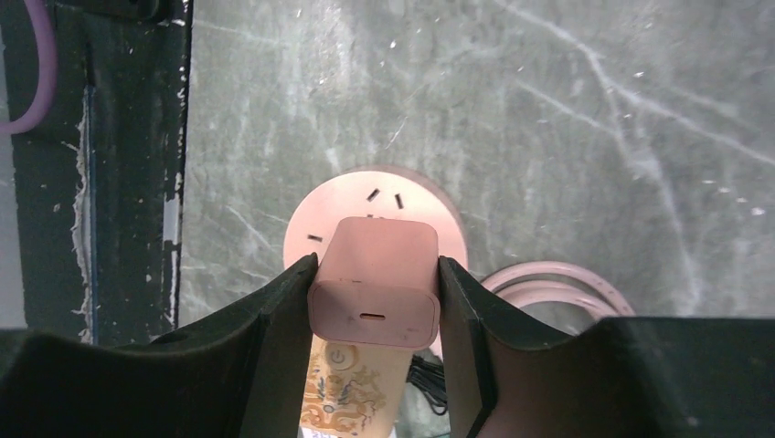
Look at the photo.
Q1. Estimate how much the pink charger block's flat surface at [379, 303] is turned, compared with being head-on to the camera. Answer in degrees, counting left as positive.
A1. 7

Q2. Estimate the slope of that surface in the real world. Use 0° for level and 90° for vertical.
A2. 8 deg

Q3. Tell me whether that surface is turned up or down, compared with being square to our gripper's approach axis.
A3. up

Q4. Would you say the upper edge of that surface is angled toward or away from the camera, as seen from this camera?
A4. toward the camera

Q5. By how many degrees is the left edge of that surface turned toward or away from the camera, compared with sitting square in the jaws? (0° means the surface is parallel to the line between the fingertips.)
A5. away from the camera by 4 deg

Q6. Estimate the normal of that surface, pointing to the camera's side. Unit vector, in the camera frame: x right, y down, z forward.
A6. x=-0.09, y=0.35, z=-0.93

